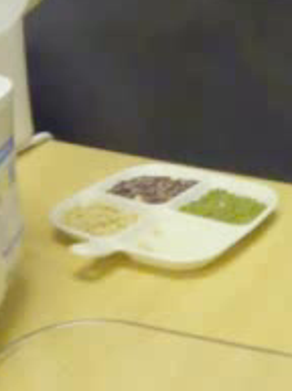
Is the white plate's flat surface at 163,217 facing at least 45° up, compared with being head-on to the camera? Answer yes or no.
yes
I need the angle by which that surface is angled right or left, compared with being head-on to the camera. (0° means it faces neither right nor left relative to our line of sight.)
5° left
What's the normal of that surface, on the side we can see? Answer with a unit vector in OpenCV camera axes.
x=-0.04, y=-0.92, z=-0.39
